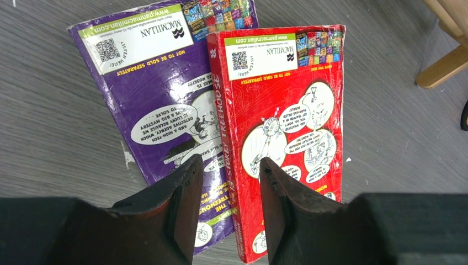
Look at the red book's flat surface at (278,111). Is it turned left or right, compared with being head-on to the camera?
Right
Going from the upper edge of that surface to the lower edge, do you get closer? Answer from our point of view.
No
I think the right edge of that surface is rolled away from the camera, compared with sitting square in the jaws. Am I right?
Yes
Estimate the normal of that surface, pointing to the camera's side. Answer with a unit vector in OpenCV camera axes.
(0.50, 0.19, -0.84)
